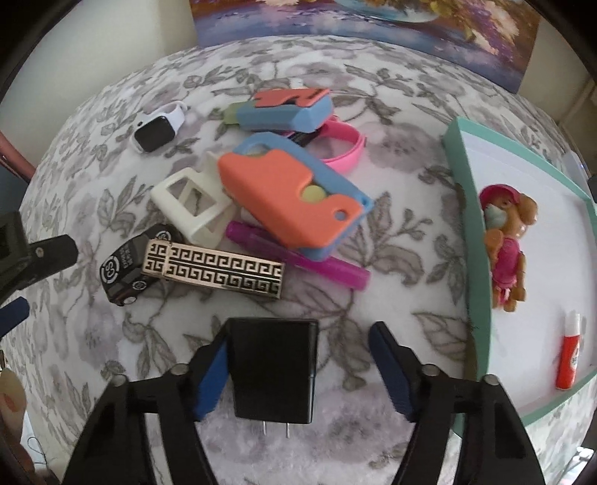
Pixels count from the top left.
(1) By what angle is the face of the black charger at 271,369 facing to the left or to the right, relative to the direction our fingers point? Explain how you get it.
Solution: Normal (right, down, forward): (-0.07, -0.17, -0.98)
Fingers: (0.02, -0.17, 0.99)
Result: 3° left
